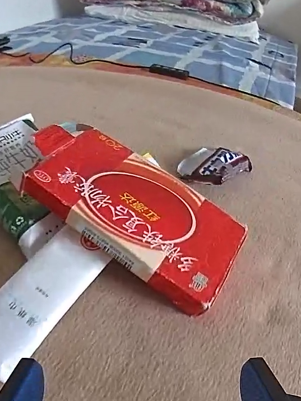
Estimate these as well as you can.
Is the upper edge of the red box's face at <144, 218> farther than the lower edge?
Yes.
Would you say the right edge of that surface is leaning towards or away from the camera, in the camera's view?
Away from the camera.
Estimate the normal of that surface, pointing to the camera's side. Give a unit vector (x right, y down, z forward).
(0.35, -0.60, -0.72)
